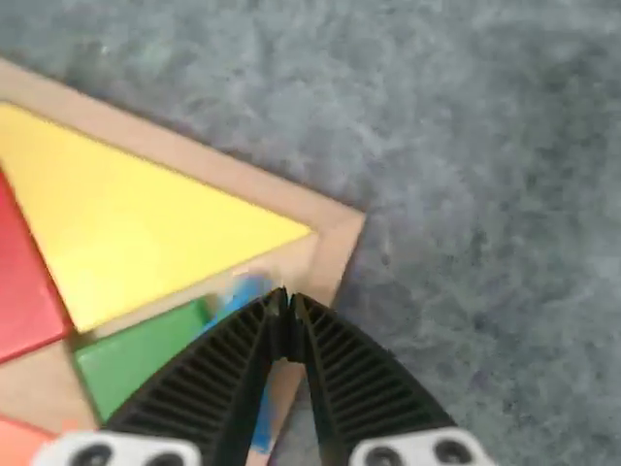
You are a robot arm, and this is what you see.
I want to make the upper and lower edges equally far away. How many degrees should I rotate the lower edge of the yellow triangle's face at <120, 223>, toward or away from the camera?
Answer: Turn it 1 degree toward the camera
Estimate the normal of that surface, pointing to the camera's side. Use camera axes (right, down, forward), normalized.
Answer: x=0.07, y=0.03, z=-1.00
